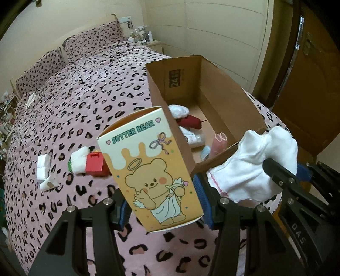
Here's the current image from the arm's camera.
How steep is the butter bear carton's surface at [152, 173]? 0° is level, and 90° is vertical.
40 deg

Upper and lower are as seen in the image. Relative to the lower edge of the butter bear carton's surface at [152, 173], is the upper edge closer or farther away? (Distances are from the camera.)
closer

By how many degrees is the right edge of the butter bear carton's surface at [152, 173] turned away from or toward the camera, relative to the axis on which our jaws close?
away by 1 deg

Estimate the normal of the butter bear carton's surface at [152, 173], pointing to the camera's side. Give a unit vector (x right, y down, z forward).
(0.06, 0.08, -1.00)

